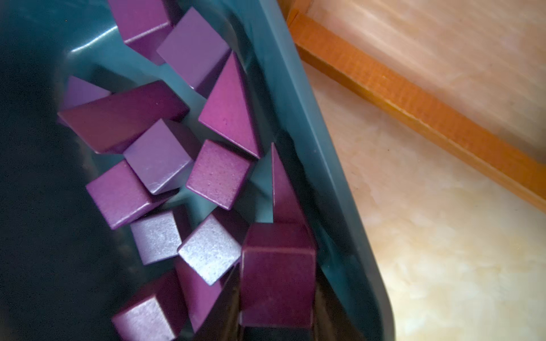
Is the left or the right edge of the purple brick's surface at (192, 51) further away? The left edge.
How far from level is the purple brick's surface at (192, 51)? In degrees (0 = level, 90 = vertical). 3°.
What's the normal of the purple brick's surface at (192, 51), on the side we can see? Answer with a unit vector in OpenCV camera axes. (-0.07, 0.10, -0.99)
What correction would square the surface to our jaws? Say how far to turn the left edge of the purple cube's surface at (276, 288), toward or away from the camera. 0°.
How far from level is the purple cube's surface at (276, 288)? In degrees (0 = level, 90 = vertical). 8°.
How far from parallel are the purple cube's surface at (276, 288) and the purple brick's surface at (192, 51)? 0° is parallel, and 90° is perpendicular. 9°.
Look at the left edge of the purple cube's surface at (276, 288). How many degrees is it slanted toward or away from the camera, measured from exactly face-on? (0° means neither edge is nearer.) Toward the camera by 1°.
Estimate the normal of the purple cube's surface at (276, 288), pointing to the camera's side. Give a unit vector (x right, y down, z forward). (-0.01, -0.04, -1.00)
